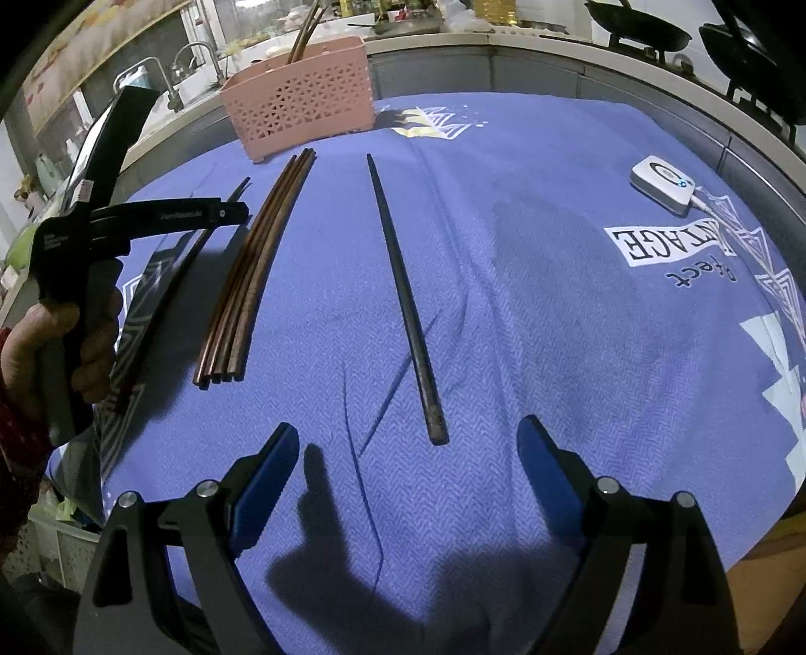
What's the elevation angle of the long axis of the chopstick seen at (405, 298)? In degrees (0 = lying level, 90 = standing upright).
1°
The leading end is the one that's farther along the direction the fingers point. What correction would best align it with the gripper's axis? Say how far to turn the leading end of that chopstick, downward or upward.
turn it 45° down
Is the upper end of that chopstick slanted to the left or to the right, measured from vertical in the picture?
left
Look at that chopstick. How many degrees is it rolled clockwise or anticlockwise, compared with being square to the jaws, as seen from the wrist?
15° anticlockwise
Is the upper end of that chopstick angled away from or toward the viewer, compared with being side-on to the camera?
away
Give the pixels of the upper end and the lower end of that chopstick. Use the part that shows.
(369, 153) and (440, 445)
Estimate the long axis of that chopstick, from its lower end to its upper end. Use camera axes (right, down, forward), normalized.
[-0.18, -0.82, 0.54]
